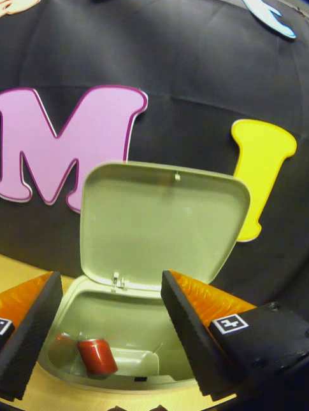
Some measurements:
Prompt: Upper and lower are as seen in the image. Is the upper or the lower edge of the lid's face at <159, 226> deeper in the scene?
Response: The lower edge

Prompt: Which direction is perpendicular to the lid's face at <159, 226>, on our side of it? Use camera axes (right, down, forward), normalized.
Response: [0.03, 0.39, -0.92]

